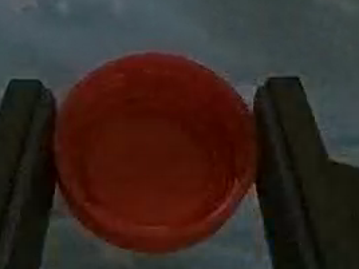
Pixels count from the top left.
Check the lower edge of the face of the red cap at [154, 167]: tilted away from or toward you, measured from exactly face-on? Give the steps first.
Normal (right, down, forward): (0.06, -0.22, -0.97)
Result: toward

